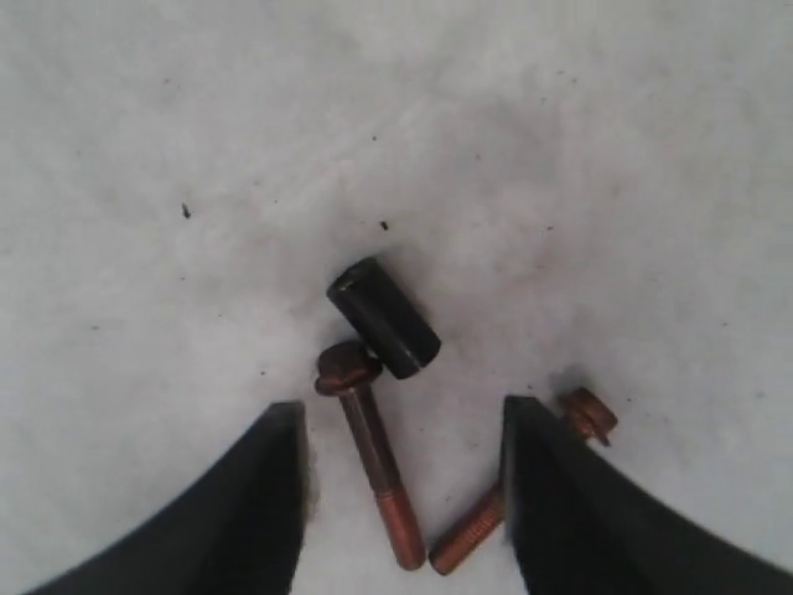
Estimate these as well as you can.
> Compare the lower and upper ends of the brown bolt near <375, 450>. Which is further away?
Lower
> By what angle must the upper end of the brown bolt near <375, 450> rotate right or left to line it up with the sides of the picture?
Turn it 20° right
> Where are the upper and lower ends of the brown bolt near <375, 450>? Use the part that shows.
<337, 344> and <416, 568>
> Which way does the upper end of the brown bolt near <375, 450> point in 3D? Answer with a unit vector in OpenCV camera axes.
[-0.30, -0.91, -0.28]
